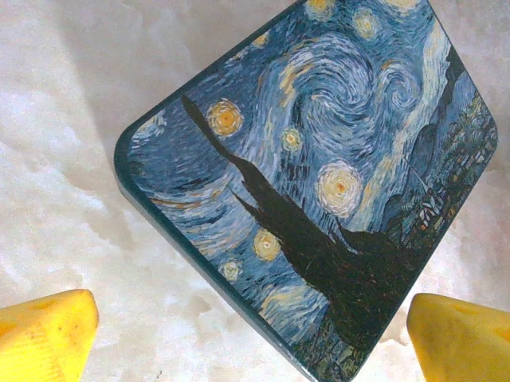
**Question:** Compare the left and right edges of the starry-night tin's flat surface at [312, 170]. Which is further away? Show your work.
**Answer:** Normal (right, down, forward): (0.42, -0.07, -0.90)
Result: right

